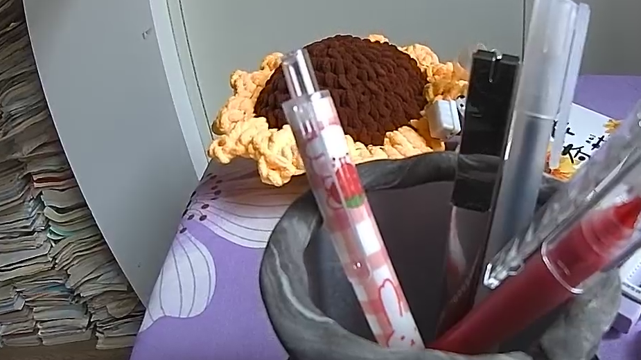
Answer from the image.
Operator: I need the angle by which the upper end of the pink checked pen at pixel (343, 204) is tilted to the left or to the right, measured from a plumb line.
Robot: 10 degrees left
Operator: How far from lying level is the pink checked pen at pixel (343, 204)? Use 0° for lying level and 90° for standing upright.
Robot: 58 degrees
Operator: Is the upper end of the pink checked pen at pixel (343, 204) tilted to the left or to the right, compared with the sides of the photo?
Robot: Left
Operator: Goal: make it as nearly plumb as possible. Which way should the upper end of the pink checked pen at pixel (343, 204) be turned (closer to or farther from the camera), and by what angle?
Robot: Turn it 31 degrees closer to the camera
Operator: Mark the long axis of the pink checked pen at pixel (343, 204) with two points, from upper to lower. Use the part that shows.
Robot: (292, 51) and (403, 355)
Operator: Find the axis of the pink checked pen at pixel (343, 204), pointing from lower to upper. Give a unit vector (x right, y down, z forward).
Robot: [-0.35, -0.94, 0.04]
